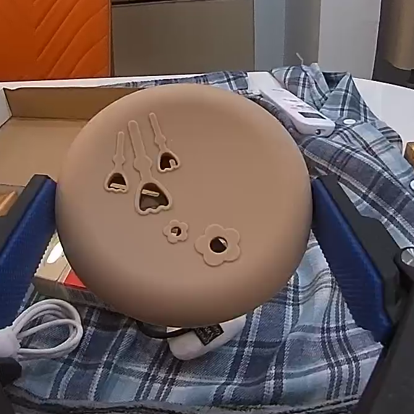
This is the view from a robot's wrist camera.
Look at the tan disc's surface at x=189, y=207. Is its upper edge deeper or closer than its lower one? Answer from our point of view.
deeper
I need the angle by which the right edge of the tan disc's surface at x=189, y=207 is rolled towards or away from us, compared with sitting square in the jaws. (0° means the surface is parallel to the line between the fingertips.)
towards us by 2°
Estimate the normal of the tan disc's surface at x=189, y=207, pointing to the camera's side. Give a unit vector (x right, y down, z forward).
x=0.03, y=-0.24, z=-0.97
